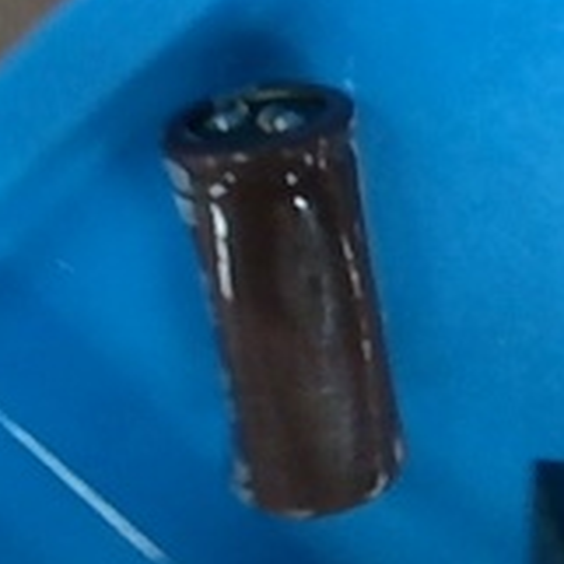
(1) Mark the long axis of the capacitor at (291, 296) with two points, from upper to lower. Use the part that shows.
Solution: (245, 88) and (339, 513)
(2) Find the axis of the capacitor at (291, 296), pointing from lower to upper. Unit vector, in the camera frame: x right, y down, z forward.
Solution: x=-0.20, y=-0.87, z=-0.44
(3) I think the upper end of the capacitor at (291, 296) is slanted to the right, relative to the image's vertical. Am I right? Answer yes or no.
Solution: no
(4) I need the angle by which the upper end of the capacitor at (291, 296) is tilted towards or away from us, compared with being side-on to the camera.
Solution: 28° towards
